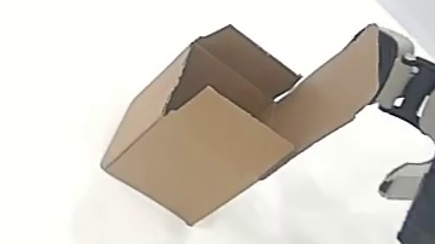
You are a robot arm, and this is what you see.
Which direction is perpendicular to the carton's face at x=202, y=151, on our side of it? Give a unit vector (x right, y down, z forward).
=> (-0.15, 0.65, -0.74)
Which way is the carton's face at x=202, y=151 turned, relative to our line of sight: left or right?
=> Left.
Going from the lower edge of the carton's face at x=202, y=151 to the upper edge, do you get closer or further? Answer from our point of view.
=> Closer.
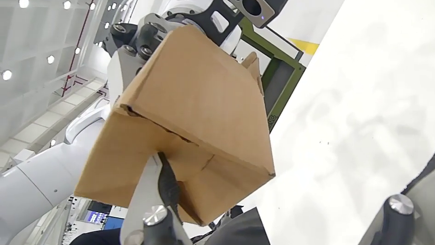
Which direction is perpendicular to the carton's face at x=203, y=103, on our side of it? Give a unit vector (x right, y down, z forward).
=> (0.59, -0.57, -0.57)
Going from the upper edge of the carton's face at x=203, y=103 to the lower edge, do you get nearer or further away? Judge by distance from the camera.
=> Nearer.
